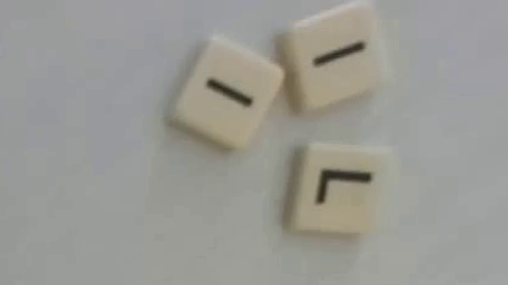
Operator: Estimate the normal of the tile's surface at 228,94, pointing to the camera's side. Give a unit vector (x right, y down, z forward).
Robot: (0.40, -0.09, -0.91)
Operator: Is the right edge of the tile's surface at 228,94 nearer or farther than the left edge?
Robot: farther
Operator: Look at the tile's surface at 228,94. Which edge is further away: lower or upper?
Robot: upper
